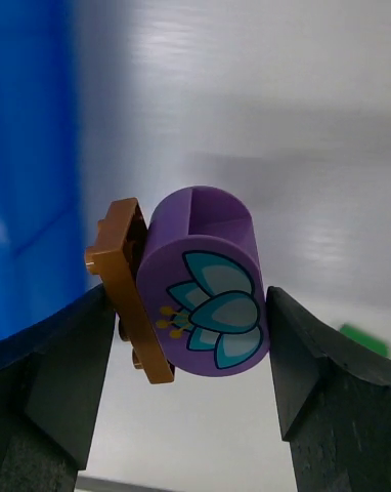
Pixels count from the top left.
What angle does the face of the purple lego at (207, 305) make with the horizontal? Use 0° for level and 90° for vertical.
4°
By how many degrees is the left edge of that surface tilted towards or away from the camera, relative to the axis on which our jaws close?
away from the camera by 1°
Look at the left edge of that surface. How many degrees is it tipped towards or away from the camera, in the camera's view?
away from the camera by 2°
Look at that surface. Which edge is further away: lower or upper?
the lower edge
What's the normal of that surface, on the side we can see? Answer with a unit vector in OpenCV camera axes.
x=-0.05, y=0.50, z=-0.87
